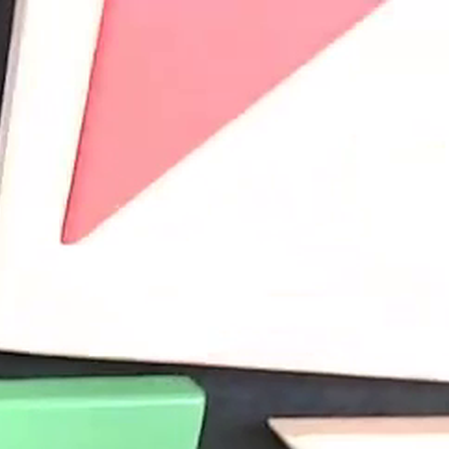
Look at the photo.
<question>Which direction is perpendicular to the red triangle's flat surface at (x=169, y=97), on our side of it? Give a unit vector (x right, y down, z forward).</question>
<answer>[0.40, 0.27, -0.88]</answer>
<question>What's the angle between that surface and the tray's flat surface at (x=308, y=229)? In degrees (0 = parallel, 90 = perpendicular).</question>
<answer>4 deg</answer>
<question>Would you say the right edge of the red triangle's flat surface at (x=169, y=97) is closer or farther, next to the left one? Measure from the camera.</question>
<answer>Farther</answer>
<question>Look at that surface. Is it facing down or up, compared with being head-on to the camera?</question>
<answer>Down</answer>
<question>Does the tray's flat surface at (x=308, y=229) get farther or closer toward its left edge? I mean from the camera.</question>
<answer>Closer</answer>
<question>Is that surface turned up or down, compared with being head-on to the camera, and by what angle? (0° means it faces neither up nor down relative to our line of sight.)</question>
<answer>14 deg down</answer>
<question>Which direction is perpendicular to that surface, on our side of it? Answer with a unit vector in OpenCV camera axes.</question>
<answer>[0.40, 0.21, -0.89]</answer>
